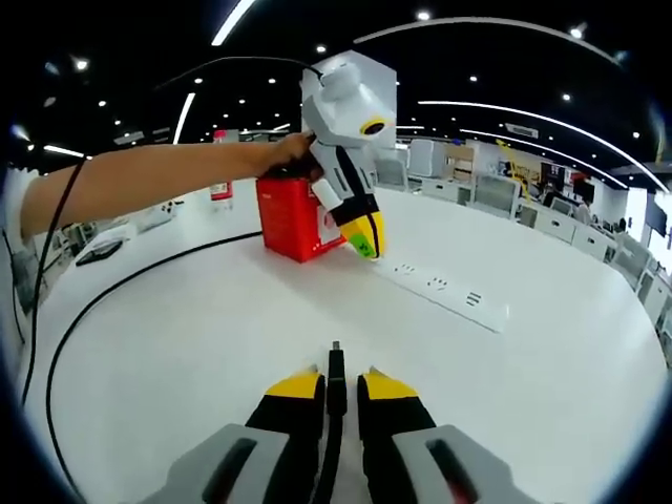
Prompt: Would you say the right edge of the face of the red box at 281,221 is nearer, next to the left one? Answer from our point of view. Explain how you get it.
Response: Normal (right, down, forward): (-0.62, 0.36, -0.69)
Result: yes

